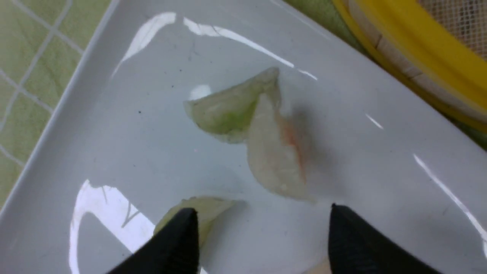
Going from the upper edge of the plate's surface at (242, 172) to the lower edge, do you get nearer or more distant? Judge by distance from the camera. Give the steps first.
Normal (right, down, forward): (-0.29, 0.14, -0.95)
Result: More distant
